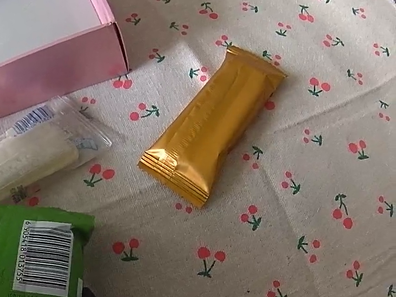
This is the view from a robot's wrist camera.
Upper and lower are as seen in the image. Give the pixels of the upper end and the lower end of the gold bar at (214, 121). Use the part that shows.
(262, 53) and (163, 188)
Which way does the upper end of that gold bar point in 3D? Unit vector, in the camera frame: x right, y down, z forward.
x=0.59, y=-0.73, z=0.35
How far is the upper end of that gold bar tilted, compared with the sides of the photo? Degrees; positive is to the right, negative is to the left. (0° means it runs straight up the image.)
36
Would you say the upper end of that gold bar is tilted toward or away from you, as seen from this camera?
Away
